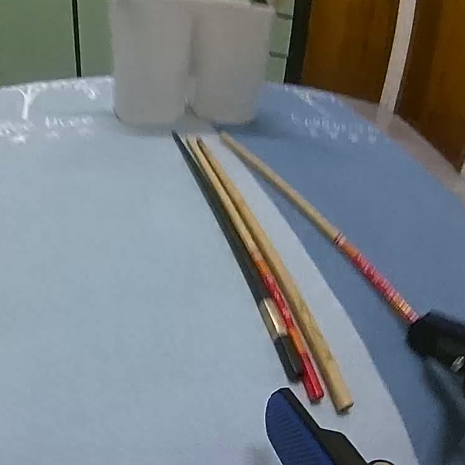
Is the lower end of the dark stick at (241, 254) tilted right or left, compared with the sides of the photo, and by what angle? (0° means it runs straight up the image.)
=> Right by 27°.
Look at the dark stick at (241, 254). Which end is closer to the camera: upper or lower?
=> The lower end.
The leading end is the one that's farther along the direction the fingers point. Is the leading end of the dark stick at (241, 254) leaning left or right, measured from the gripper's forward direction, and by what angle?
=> Left by 7°.
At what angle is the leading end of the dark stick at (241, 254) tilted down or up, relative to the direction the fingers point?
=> Up by 30°.
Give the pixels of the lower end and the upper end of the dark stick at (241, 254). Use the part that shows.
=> (298, 380) and (172, 133)
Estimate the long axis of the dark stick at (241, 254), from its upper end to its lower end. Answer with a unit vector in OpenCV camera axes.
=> x=0.33, y=0.61, z=-0.72
